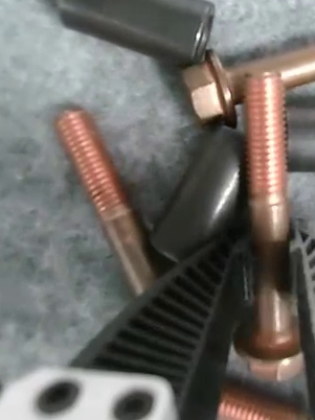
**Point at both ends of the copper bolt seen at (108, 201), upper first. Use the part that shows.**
(68, 109) and (146, 290)

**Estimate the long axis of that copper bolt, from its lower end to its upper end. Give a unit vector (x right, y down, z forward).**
[-0.40, -0.91, 0.10]

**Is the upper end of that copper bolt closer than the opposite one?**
no

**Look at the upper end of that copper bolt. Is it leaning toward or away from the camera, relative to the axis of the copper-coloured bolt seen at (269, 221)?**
away

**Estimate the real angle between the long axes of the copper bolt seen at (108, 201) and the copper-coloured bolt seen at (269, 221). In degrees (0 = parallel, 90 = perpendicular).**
29°

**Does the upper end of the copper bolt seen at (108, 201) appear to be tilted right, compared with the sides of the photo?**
no

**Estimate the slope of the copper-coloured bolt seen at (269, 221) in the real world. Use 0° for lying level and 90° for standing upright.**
16°

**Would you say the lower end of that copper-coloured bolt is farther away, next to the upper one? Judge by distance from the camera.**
yes

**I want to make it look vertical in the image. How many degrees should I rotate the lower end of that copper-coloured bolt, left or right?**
turn it 2° left

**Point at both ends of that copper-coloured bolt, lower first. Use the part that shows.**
(274, 380) and (264, 73)

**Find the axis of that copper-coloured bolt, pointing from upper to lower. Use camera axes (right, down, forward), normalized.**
[0.09, 0.95, 0.29]

